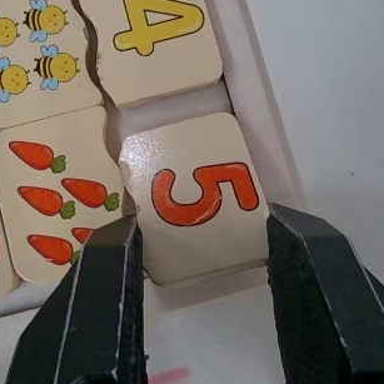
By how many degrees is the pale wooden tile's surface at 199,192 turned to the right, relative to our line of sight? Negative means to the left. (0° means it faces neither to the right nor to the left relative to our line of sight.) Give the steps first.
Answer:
Normal (right, down, forward): (-0.04, -0.31, -0.95)
Result: -2
